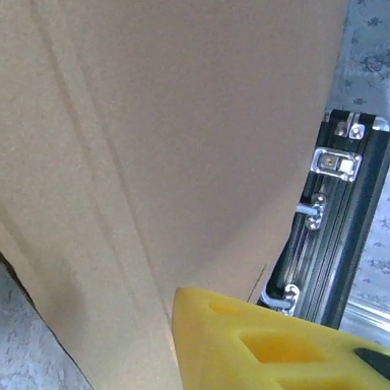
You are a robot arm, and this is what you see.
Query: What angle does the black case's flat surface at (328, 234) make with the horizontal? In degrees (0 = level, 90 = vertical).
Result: 85°
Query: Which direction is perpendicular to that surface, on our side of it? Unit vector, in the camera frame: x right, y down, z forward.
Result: (-0.29, 0.03, -0.96)
